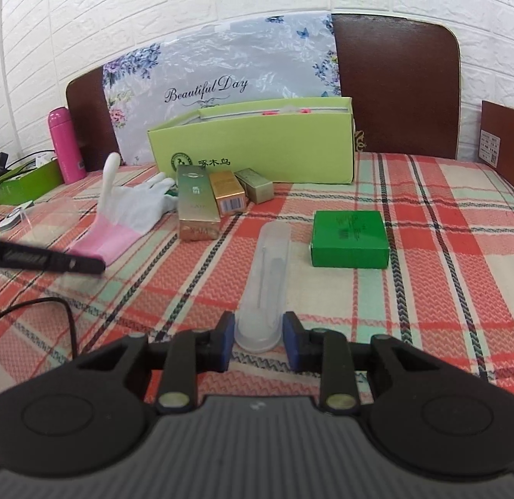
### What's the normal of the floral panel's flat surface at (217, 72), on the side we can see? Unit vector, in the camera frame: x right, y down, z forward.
(-0.28, 0.55, -0.79)

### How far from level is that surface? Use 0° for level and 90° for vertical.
88°.

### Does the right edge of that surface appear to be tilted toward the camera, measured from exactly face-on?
Yes.

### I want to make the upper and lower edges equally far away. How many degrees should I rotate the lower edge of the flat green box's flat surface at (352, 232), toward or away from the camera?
Turn it 56° away from the camera.

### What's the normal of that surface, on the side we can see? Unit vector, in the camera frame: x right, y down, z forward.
(-0.13, -0.79, -0.60)

